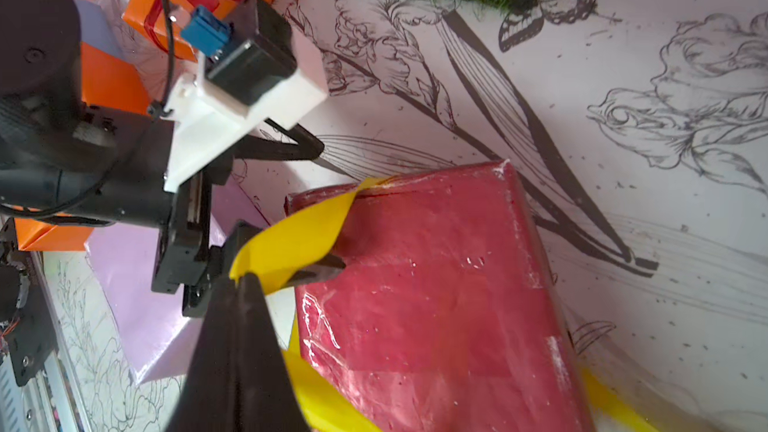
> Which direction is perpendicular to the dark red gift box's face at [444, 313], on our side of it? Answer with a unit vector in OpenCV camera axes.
[-0.23, -0.01, -0.97]
